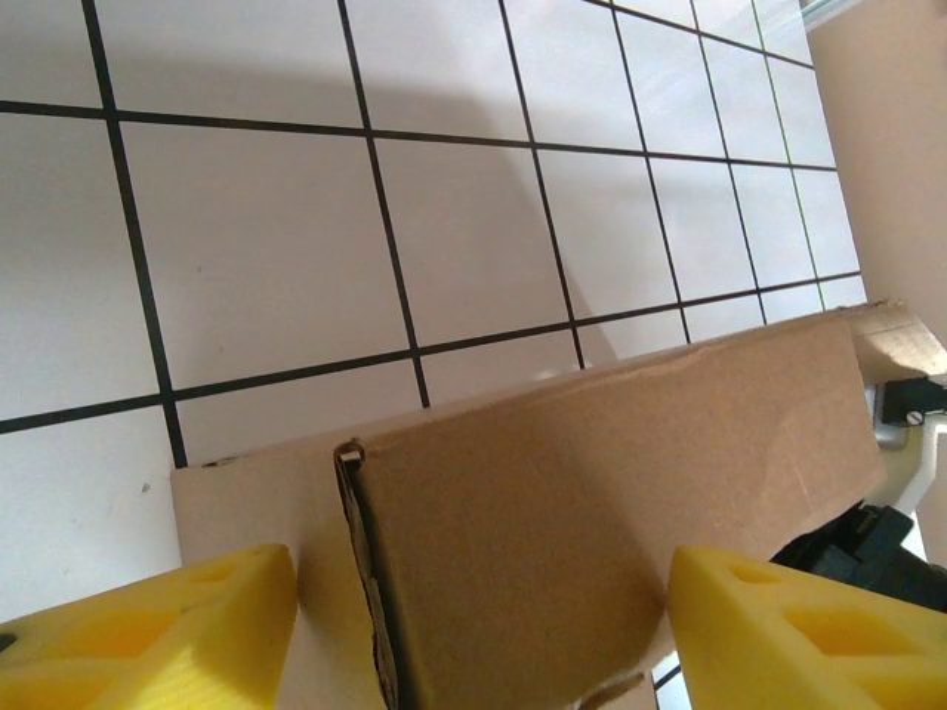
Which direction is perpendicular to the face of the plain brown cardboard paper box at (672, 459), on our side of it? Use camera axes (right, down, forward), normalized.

[0.57, -0.18, -0.80]

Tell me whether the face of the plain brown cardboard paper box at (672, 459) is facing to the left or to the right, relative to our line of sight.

Right.

